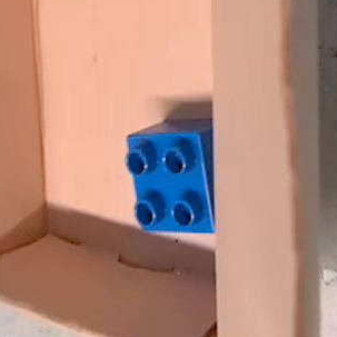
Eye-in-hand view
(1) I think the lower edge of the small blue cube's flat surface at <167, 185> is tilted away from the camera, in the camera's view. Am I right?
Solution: Yes
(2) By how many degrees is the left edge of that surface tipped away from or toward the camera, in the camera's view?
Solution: Away by 40°
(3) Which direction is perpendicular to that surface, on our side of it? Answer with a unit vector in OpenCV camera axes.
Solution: [-0.61, 0.25, -0.75]
